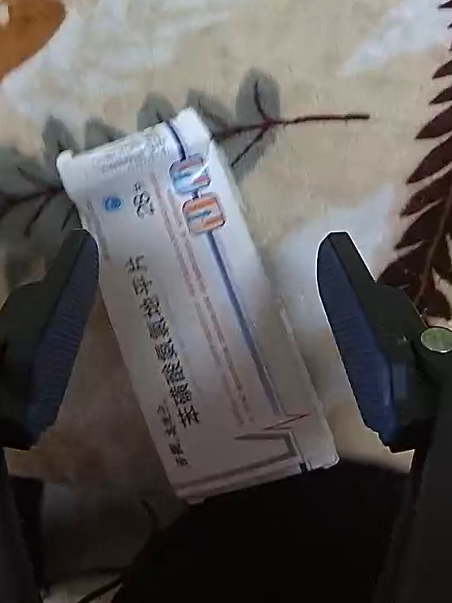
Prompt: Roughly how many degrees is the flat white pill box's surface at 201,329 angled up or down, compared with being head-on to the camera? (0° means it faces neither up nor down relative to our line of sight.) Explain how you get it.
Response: Normal (right, down, forward): x=-0.04, y=-0.01, z=-1.00
Result: 3° down

